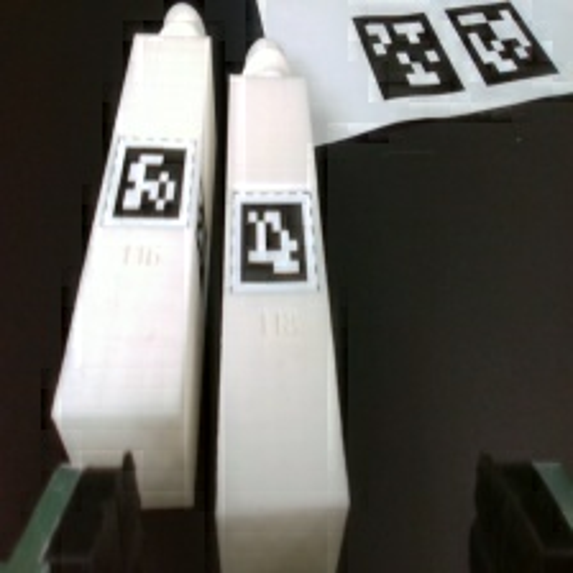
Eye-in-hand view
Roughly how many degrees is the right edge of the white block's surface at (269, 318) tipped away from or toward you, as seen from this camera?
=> 0 degrees
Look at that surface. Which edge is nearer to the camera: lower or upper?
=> the lower edge
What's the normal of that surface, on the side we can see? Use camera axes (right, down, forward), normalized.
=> x=0.04, y=-0.67, z=-0.74
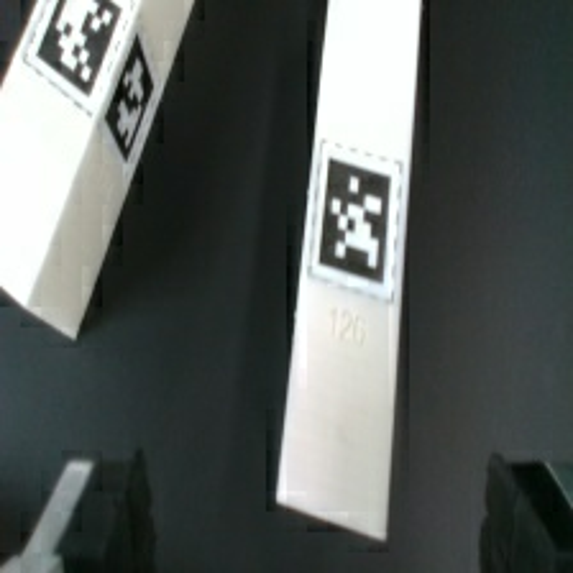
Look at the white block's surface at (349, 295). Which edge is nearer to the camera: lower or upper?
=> the lower edge
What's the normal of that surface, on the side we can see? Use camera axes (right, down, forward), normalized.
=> x=0.01, y=-0.27, z=-0.96
